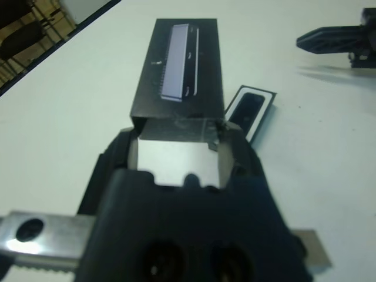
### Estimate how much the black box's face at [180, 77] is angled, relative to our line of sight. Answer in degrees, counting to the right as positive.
-3

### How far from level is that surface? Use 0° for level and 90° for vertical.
9°

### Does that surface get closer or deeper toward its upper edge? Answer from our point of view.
deeper

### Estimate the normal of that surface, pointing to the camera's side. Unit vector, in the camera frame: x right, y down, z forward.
[0.00, -0.48, -0.88]

